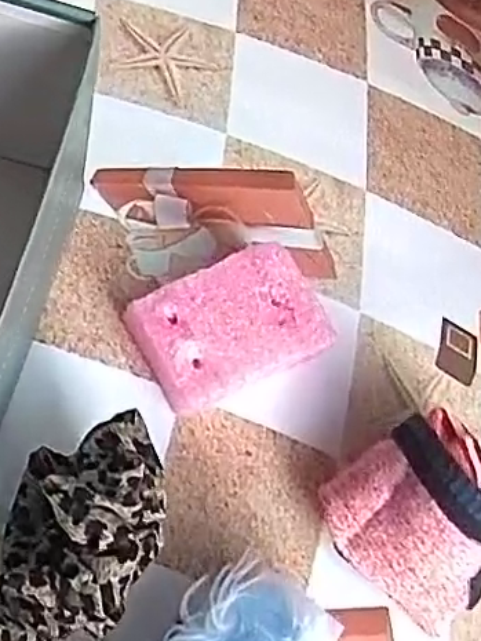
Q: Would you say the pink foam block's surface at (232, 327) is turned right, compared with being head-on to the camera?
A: yes
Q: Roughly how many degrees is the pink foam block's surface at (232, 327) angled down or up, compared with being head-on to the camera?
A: up by 21°
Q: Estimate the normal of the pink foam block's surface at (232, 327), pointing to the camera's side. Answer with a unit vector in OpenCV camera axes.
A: (0.26, -0.36, -0.90)
